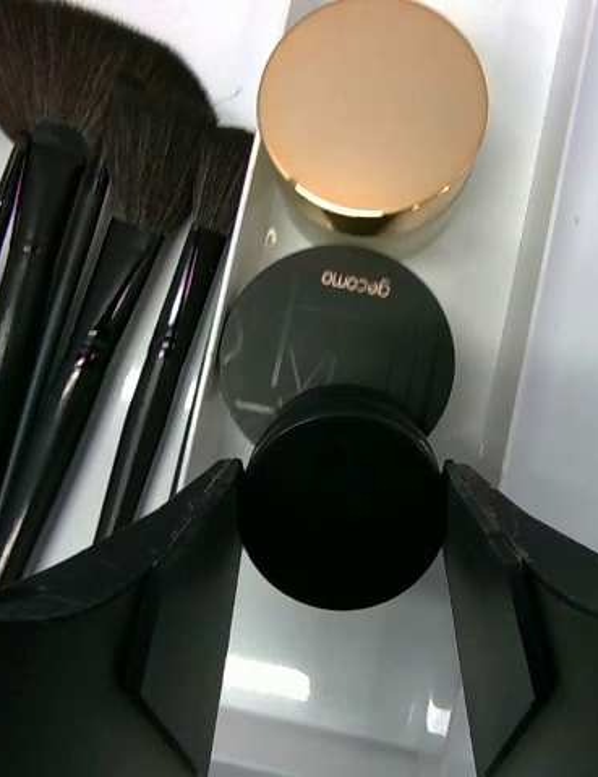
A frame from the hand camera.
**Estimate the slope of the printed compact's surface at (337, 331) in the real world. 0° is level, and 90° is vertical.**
6°

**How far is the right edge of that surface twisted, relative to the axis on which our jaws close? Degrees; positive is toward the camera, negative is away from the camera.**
3

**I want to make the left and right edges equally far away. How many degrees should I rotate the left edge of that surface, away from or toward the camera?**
turn it toward the camera by 4°

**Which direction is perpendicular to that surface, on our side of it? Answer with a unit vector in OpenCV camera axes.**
x=-0.14, y=0.05, z=-0.99

